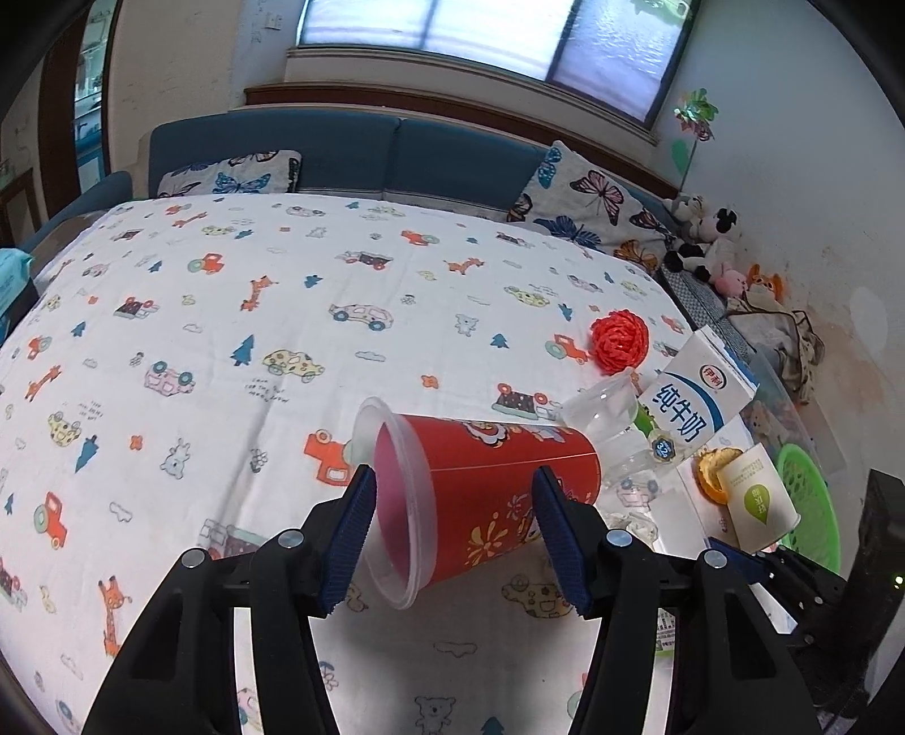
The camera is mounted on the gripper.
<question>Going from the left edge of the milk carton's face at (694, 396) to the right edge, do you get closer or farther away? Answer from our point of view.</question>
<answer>closer</answer>
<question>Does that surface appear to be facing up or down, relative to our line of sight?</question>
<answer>down</answer>
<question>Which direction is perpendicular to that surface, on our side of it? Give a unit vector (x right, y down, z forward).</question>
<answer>x=-0.81, y=0.25, z=-0.53</answer>
